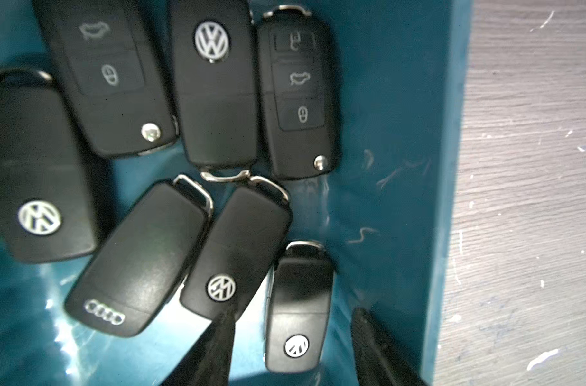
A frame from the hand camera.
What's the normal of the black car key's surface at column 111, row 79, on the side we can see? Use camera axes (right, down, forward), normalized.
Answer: x=0.17, y=0.21, z=-0.96
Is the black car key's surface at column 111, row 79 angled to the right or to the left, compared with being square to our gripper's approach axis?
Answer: Right.
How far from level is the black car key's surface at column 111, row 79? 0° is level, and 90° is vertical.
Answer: 1 degree.
